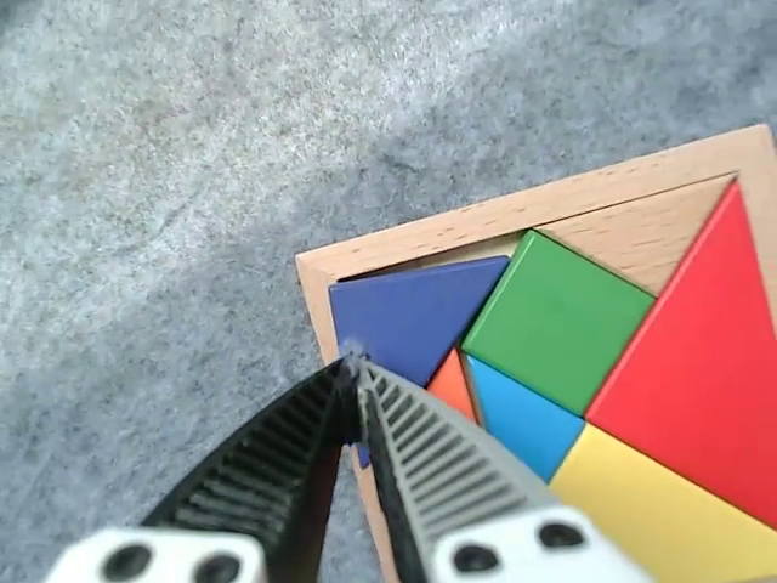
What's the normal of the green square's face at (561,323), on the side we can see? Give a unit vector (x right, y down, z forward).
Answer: (-0.12, 0.08, -0.99)
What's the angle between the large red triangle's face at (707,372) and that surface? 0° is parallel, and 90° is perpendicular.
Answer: 1°.
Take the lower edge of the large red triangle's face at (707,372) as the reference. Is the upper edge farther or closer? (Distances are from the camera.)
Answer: Closer.
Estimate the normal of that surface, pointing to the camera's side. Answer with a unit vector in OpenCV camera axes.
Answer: (-0.10, 0.08, -0.99)
